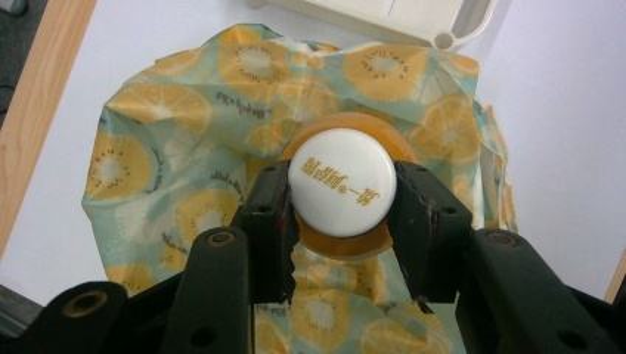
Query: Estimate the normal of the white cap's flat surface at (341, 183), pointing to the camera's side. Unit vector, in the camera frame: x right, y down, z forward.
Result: [-0.17, -0.04, -0.98]
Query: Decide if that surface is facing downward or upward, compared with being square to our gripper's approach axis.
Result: upward
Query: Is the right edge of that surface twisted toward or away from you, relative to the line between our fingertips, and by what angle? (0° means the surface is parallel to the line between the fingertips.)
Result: toward me by 10 deg
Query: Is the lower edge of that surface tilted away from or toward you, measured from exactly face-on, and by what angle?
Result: toward me by 1 deg
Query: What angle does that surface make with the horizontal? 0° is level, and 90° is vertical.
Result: 2 deg
